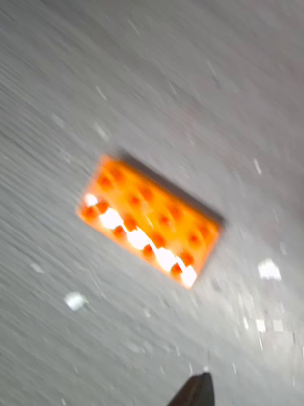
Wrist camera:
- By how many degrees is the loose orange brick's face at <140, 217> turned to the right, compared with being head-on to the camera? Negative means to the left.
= -30
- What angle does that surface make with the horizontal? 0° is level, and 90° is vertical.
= 2 degrees
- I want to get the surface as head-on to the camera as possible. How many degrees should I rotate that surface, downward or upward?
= Turn it up by 8 degrees
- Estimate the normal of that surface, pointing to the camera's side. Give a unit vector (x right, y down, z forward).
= (-0.48, 0.08, -0.87)
